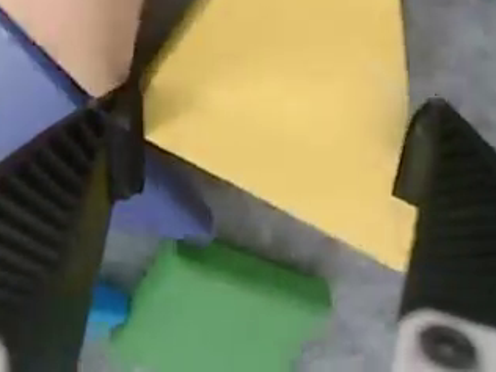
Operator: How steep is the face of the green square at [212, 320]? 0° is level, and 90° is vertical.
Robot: 1 degree
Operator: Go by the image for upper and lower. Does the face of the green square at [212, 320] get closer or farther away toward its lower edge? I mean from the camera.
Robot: farther away
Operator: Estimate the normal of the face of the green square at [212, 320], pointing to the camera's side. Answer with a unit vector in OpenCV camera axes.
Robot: (0.00, 0.69, -0.73)
